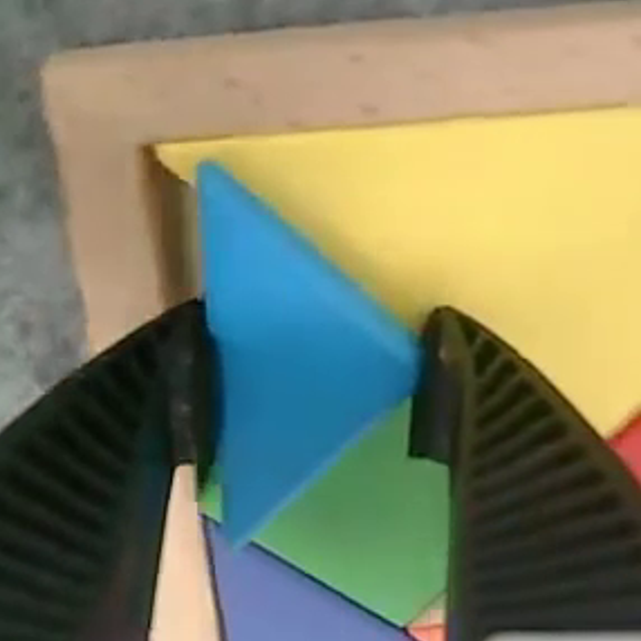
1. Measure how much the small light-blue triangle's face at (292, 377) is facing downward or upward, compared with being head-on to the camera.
downward by 31 degrees
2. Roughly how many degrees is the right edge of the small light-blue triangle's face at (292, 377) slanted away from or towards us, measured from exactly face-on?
towards us by 9 degrees
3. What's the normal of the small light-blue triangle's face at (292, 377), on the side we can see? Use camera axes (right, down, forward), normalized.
x=-0.11, y=0.46, z=-0.88
